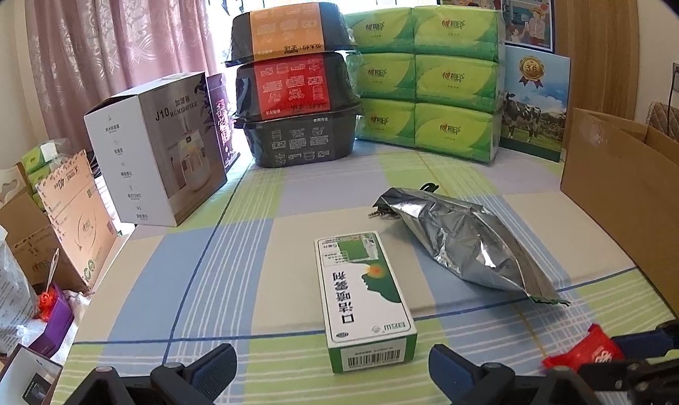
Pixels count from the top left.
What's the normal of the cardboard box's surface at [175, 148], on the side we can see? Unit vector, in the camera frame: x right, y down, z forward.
(0.96, 0.08, -0.27)

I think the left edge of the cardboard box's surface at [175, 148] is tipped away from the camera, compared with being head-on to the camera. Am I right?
no

